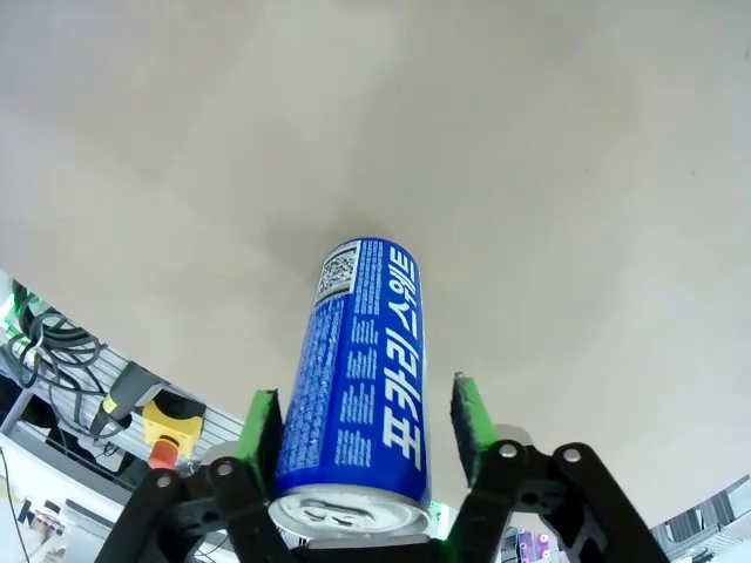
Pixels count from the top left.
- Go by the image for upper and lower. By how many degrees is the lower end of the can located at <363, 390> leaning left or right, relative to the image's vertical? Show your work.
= Ends: lower <353, 543>; upper <374, 238>
Result: 4° left
